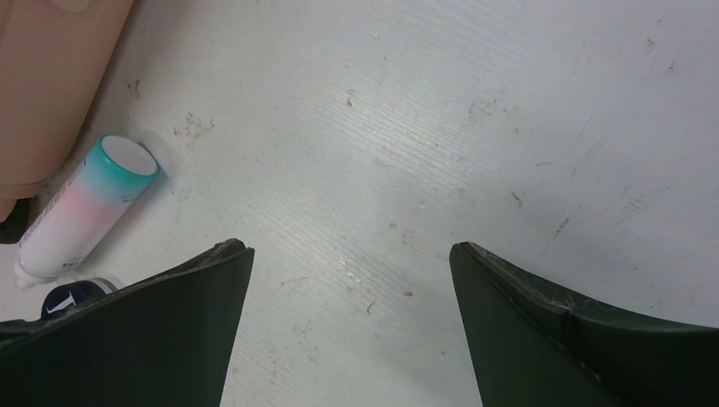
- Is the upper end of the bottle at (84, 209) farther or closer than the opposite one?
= closer
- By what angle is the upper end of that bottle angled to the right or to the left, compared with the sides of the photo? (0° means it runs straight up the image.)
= to the right by 38°
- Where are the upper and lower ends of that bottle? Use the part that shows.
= (136, 142) and (23, 287)
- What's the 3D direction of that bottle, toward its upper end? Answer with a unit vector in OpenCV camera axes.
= x=0.70, y=-0.68, z=-0.22
